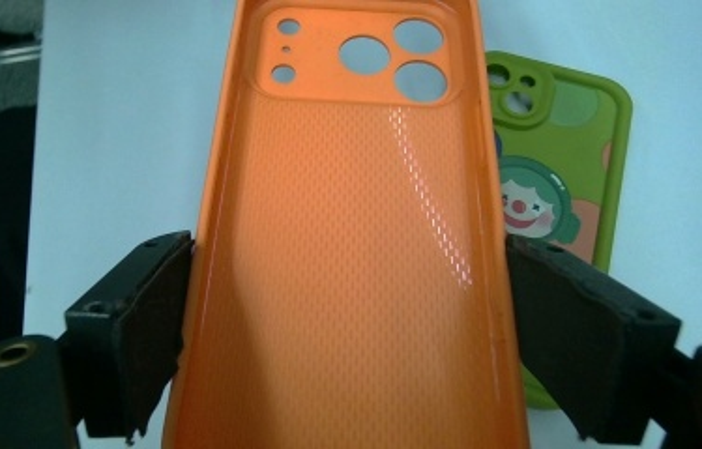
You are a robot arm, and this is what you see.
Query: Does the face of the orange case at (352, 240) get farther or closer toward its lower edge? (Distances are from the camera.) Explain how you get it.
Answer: Normal (right, down, forward): (0.10, -0.36, -0.93)
Result: closer
